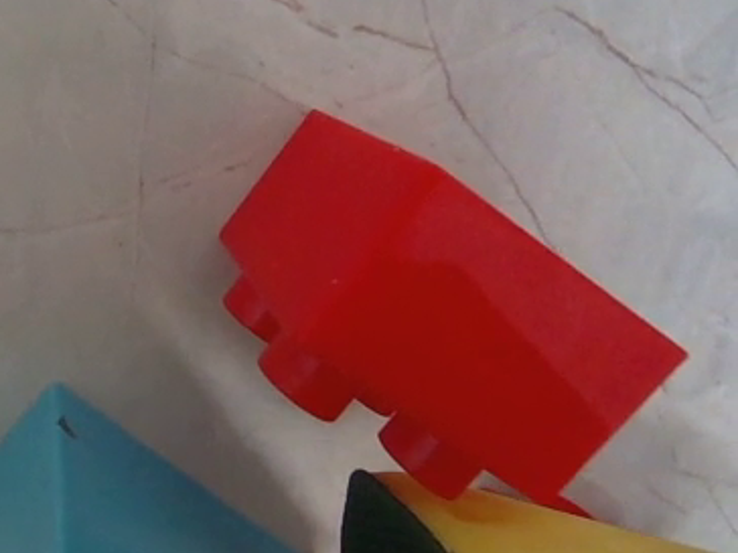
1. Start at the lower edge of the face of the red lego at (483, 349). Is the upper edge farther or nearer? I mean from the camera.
nearer
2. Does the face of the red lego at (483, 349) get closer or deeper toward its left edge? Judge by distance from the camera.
closer
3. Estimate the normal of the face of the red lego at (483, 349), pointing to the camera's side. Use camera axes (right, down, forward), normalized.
[0.31, 0.36, -0.88]
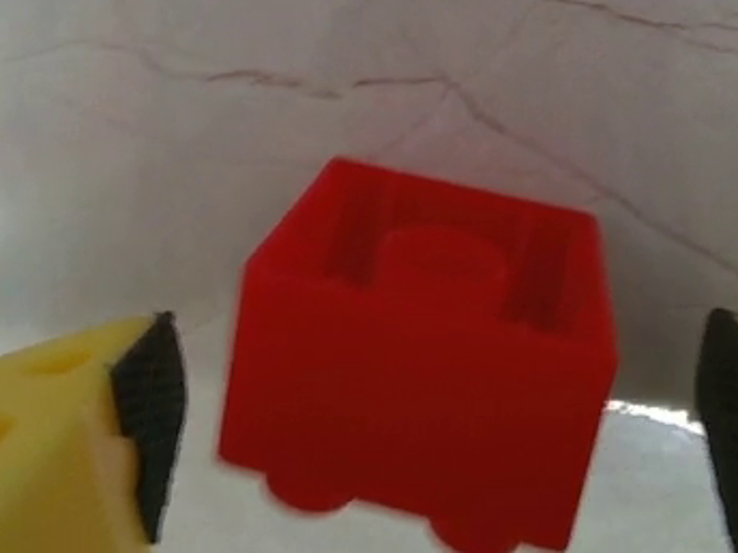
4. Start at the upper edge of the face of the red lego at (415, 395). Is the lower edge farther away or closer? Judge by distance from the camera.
farther away
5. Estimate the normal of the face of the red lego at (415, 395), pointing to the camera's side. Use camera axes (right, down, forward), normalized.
[-0.21, 0.40, -0.89]
